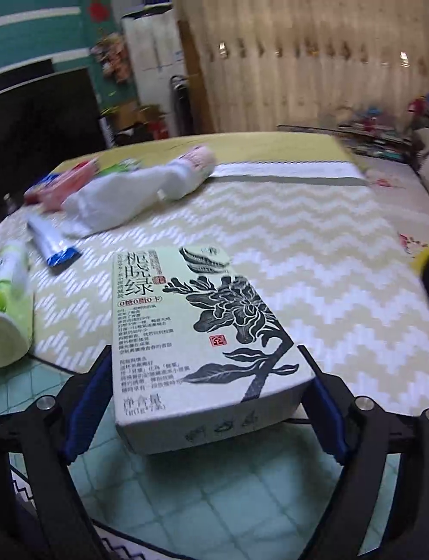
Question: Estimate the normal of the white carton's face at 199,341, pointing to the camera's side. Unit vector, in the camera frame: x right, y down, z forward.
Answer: x=0.03, y=-0.82, z=-0.58

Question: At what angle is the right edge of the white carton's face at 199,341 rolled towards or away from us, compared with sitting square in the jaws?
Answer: 0°

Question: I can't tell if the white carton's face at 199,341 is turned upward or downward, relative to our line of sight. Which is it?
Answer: up

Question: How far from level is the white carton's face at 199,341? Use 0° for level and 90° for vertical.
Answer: 12°

